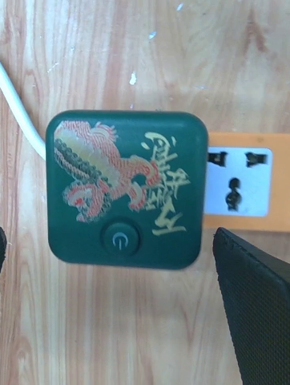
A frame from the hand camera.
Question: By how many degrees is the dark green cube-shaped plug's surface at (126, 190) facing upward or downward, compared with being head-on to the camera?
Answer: 11 deg down

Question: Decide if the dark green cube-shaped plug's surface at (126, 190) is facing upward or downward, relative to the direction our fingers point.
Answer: up

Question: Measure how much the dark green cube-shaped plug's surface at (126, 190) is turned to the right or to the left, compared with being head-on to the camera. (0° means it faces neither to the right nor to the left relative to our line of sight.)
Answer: 6 deg left

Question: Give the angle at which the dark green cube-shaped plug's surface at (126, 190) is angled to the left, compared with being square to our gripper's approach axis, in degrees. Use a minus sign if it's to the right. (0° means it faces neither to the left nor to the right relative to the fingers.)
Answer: 8

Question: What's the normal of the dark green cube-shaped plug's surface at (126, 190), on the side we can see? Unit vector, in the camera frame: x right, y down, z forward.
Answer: x=-0.05, y=0.20, z=-0.98

